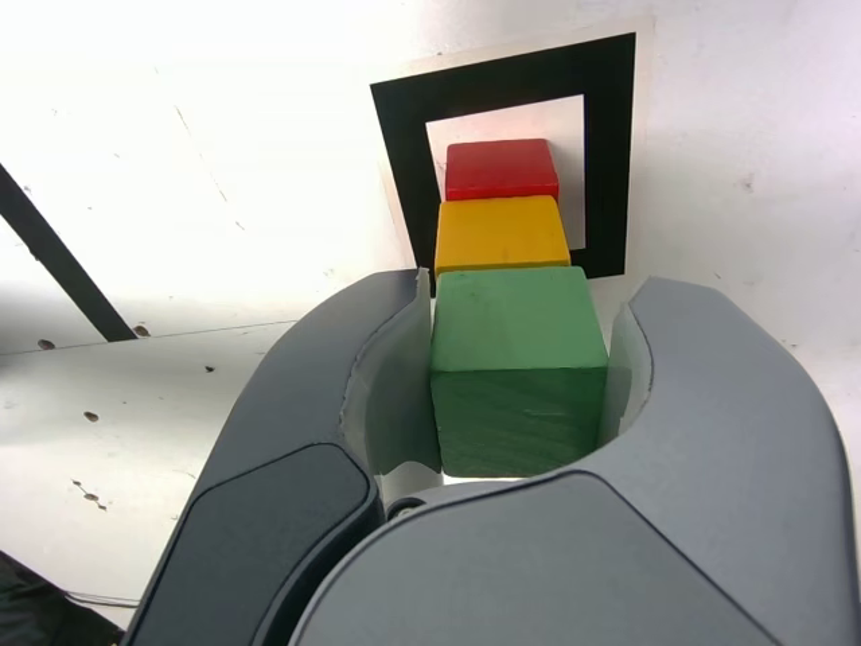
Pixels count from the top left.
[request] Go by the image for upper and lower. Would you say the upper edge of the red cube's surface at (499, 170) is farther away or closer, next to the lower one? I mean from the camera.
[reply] Farther away
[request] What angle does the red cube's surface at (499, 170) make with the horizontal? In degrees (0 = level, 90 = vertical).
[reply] 89°
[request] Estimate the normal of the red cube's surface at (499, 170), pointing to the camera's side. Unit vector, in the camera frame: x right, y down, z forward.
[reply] (-0.08, -0.74, -0.67)
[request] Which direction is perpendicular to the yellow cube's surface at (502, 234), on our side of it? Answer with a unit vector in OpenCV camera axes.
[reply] (-0.08, -0.79, -0.61)
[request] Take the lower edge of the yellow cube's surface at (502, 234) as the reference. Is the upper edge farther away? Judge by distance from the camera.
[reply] Yes
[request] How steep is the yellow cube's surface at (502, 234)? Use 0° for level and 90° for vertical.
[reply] 86°
